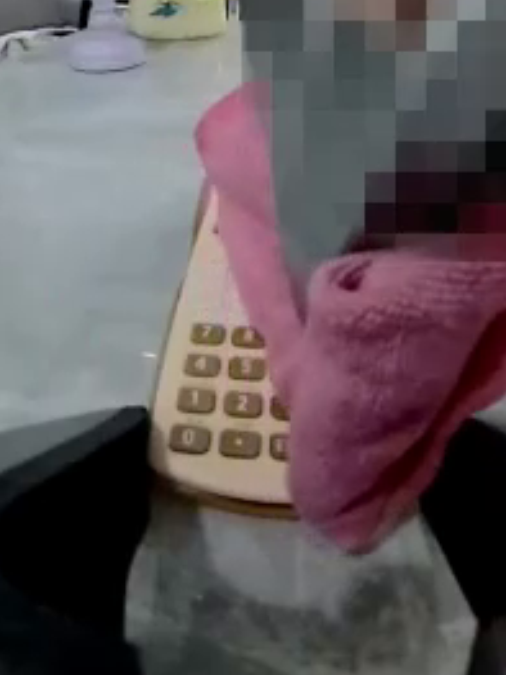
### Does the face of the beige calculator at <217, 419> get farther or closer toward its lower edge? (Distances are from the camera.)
Closer.

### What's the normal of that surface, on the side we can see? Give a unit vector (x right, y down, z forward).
(0.04, -0.55, -0.83)

